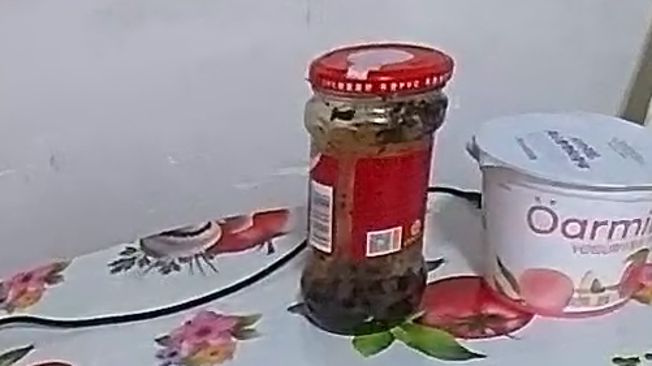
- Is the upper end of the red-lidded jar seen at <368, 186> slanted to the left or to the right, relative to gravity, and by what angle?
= to the right by 1 degree
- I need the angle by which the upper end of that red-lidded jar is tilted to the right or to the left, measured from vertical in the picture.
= to the right by 5 degrees
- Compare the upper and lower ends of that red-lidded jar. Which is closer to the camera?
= the upper end
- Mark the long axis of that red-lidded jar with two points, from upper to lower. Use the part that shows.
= <386, 43> and <361, 331>
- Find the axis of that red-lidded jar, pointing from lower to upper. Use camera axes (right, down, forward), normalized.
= x=-0.01, y=-0.93, z=-0.38
